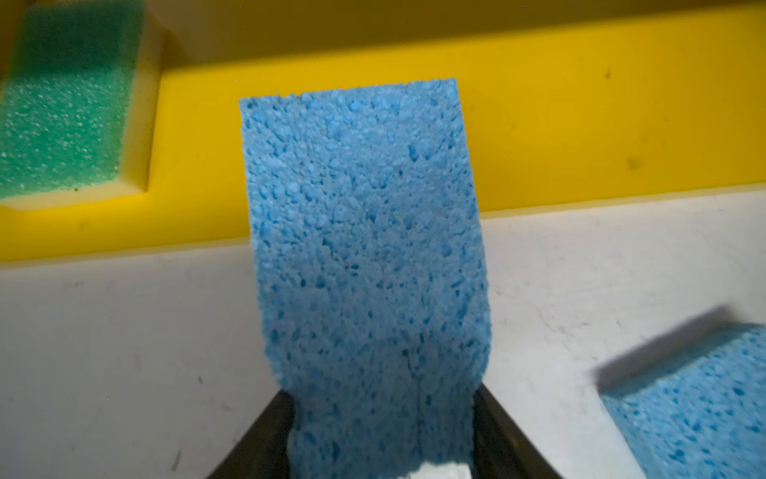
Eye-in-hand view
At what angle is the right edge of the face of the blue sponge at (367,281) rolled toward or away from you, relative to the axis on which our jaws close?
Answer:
away by 2°
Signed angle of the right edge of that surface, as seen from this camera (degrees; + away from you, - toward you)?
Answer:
0
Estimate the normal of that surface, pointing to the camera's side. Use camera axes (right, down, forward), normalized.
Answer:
(0.05, -0.14, -0.99)
